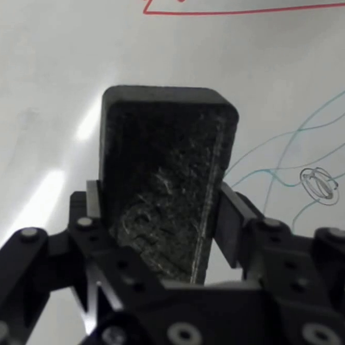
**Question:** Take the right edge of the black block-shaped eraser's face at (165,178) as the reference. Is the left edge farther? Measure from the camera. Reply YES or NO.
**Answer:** NO

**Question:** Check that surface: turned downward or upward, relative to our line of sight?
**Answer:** Downward

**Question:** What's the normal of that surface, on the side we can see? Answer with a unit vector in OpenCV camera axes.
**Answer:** x=0.19, y=0.39, z=-0.90

